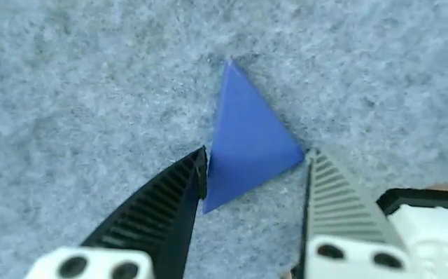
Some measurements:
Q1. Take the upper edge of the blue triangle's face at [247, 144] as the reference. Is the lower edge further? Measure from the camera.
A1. Yep.

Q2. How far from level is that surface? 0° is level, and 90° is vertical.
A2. 2°.

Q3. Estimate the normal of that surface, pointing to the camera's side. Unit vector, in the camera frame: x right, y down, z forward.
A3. (-0.01, 0.50, -0.87)

